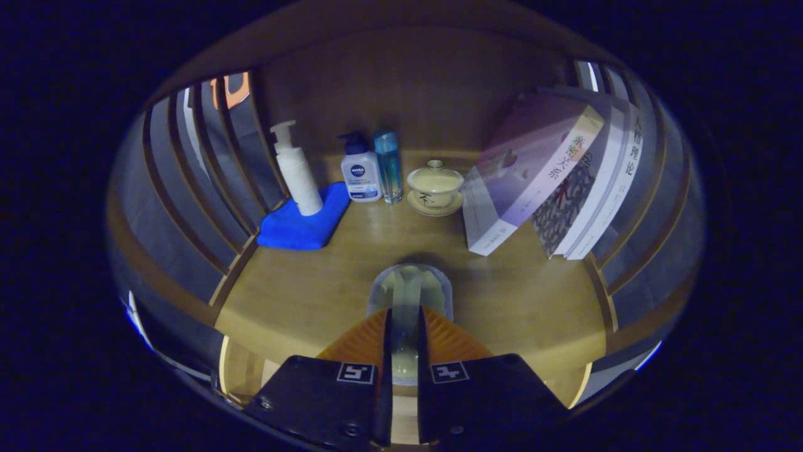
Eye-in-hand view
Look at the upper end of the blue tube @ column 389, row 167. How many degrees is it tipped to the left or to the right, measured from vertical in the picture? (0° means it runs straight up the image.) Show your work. Ends: upper column 385, row 130; lower column 394, row 203
Result: 7° left
